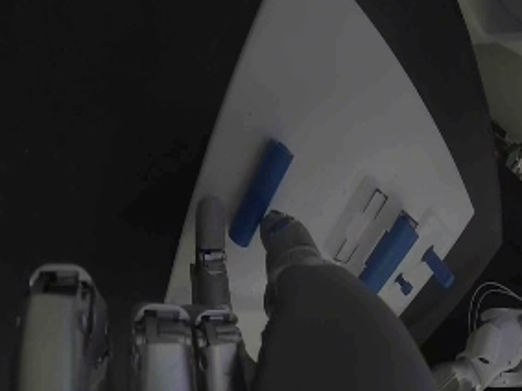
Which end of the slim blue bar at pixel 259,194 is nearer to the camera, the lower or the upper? Upper.
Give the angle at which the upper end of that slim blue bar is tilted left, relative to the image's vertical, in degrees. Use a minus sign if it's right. -25
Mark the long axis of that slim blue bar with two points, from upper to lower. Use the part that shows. 283,144 and 236,243
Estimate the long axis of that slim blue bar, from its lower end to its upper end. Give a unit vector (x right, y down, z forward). (0.49, -0.83, -0.27)
